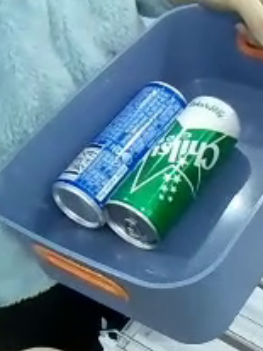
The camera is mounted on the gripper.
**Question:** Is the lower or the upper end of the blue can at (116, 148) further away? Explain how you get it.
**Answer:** Ends: lower (61, 211); upper (173, 87)
Axis, upper to lower (right, down, forward): [-0.57, 0.68, -0.47]
Result: Upper.

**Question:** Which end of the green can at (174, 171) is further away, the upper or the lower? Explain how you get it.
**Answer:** Ends: lower (121, 237); upper (229, 106)
Axis, upper to lower (right, down, forward): [-0.57, 0.69, -0.45]
Result: Upper.

